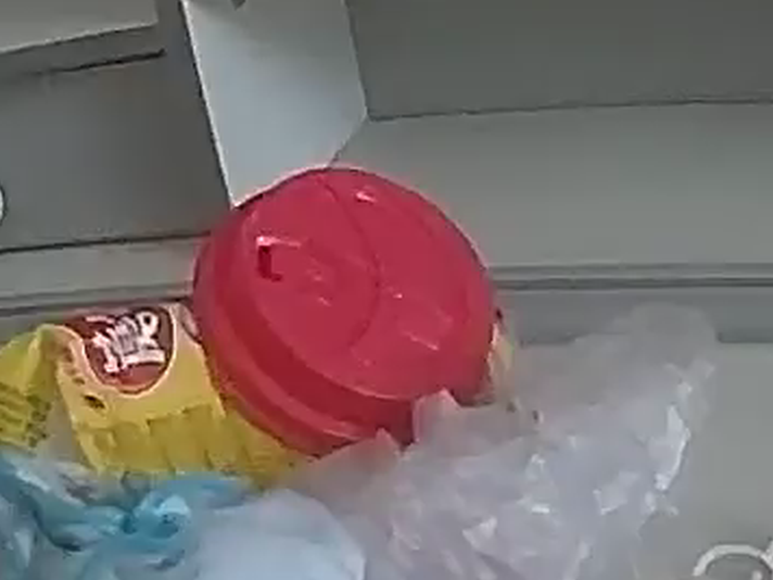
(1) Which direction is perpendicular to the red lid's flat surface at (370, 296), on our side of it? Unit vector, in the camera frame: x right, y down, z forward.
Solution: (0.39, -0.53, -0.76)
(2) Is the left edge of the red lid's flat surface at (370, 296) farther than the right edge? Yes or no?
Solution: no
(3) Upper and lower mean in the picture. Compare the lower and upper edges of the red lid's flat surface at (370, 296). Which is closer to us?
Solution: lower
